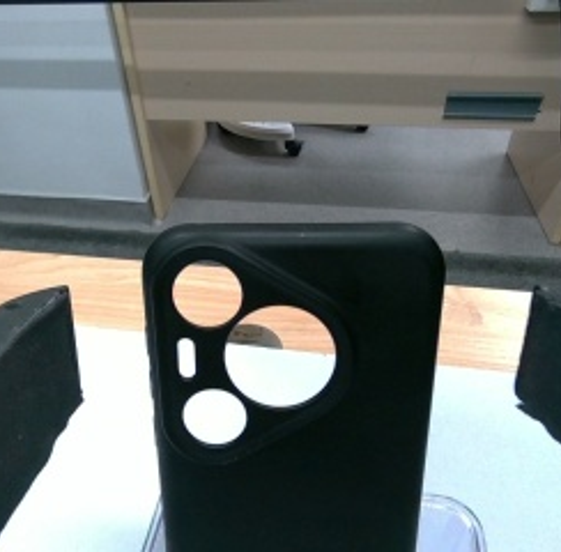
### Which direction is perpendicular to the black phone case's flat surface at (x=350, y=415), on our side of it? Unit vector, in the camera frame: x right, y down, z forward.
(0.08, 0.29, -0.96)

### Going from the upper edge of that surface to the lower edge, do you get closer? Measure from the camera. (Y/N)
N

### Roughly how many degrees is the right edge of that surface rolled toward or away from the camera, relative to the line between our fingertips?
1° away

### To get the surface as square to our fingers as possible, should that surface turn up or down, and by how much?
Turn it 1° down

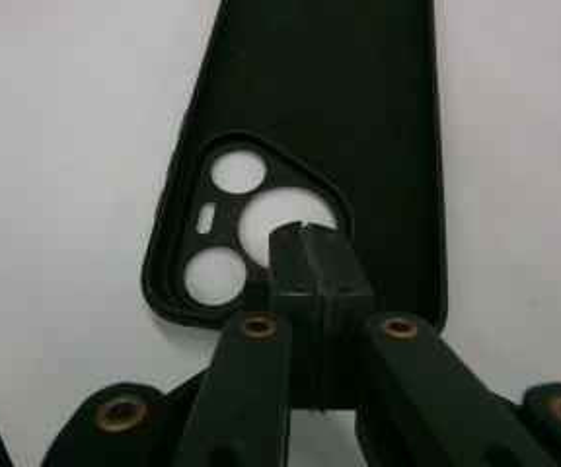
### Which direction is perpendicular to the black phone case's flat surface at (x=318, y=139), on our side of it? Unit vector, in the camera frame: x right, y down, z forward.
(-0.02, -0.43, -0.90)

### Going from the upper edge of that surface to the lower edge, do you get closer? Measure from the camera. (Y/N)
Y

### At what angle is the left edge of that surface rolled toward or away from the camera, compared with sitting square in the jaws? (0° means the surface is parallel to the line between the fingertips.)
3° away

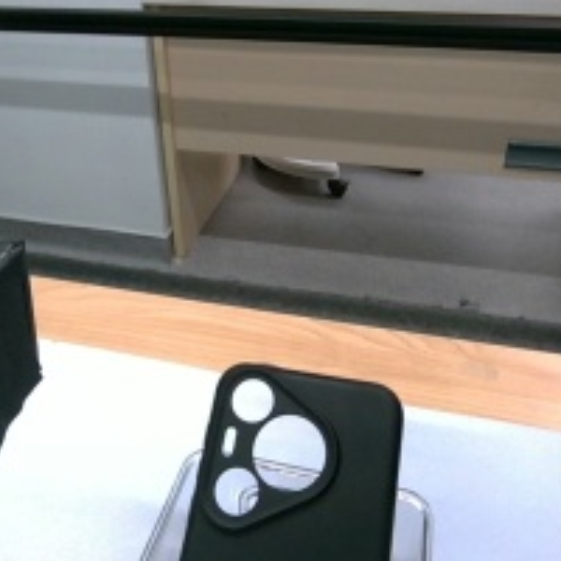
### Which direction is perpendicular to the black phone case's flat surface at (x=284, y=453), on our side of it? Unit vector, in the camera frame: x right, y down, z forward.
(-0.12, -0.39, -0.91)

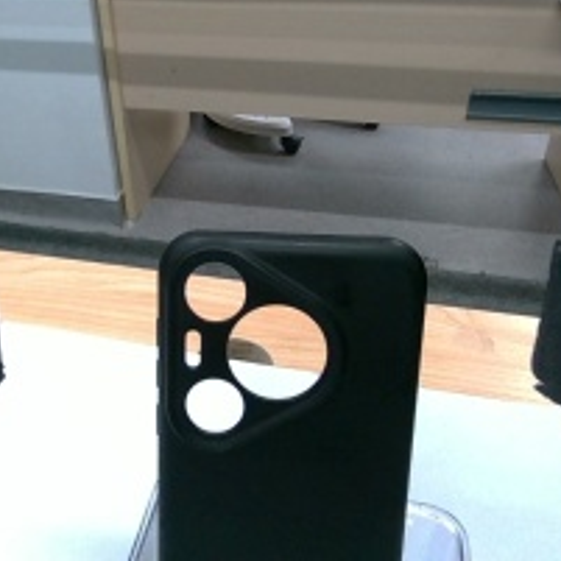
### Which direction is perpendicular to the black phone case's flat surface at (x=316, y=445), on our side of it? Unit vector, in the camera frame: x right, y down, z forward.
(0.11, 0.26, -0.96)

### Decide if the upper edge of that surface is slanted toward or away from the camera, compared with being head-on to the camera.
Toward

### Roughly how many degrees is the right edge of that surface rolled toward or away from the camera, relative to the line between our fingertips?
0°

